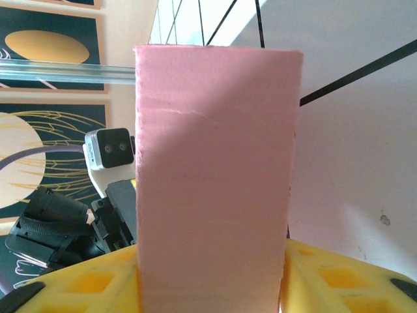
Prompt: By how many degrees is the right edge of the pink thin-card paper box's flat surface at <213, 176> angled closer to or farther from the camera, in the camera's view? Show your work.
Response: Normal (right, down, forward): x=0.02, y=0.17, z=-0.99
Result: Farther from the camera by 2 degrees.

